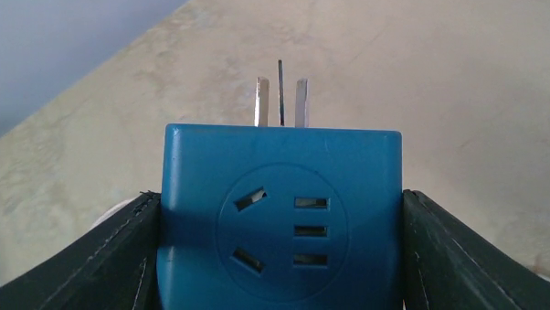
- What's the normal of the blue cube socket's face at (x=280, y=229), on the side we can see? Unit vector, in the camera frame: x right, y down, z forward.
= x=0.00, y=0.05, z=-1.00
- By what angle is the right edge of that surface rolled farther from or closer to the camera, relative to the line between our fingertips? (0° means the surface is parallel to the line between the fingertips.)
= Farther by 2 degrees.
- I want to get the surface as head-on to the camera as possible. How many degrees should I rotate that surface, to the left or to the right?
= Turn it left by 1 degree.
